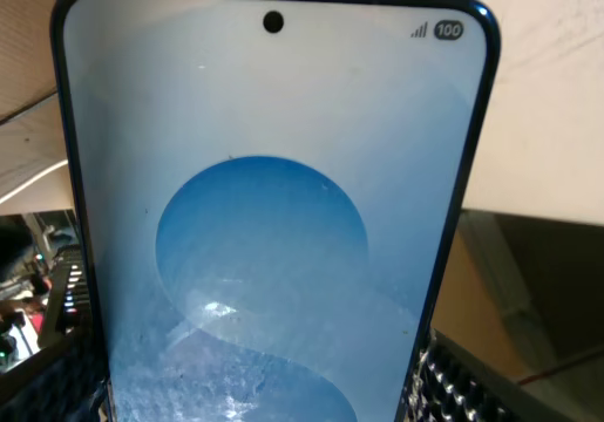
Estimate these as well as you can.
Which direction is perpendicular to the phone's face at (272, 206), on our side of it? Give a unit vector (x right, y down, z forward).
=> x=0.06, y=0.35, z=-0.94
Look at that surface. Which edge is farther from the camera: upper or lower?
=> the lower edge
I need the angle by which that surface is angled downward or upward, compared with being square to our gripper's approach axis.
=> upward by 6°
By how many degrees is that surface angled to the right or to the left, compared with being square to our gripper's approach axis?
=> to the left by 2°
